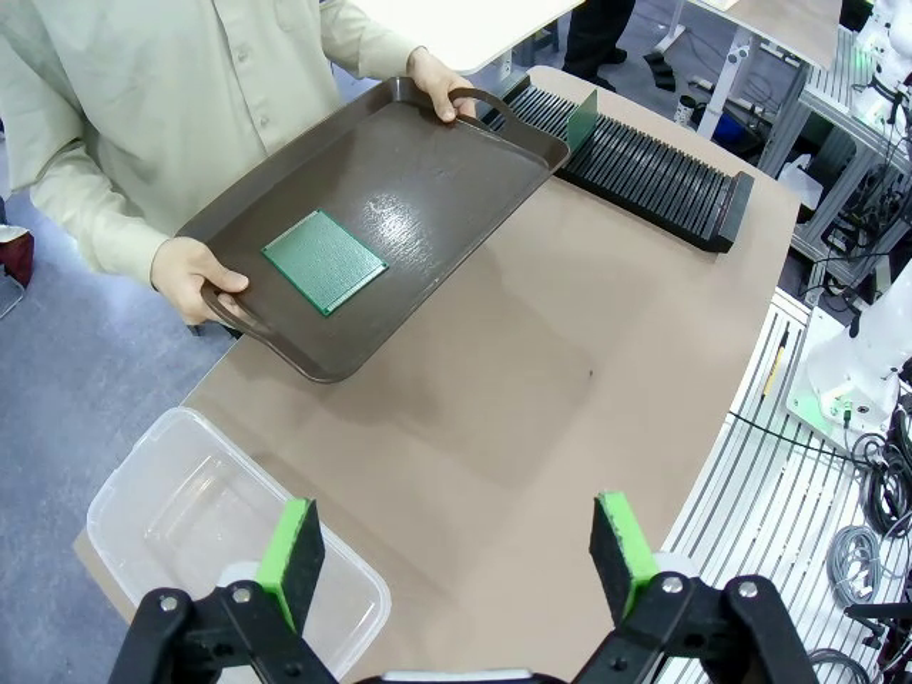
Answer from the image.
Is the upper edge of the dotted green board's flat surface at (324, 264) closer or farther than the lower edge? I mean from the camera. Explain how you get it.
Normal (right, down, forward): x=-0.03, y=-0.48, z=-0.88
Result: Farther

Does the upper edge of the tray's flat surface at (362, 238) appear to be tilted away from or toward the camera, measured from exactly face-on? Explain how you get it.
Normal (right, down, forward): x=-0.05, y=-0.47, z=-0.88
Result: Away

